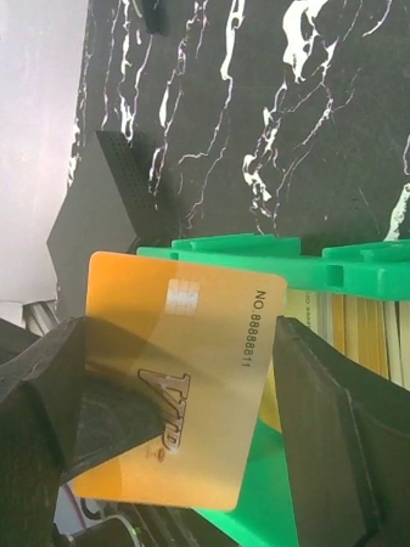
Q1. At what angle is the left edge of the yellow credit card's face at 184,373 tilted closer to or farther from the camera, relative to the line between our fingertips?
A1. 1 deg farther

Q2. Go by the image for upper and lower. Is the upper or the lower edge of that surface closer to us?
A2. Upper

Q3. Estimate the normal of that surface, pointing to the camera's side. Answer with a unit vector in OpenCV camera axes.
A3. (0.02, 0.34, -0.94)

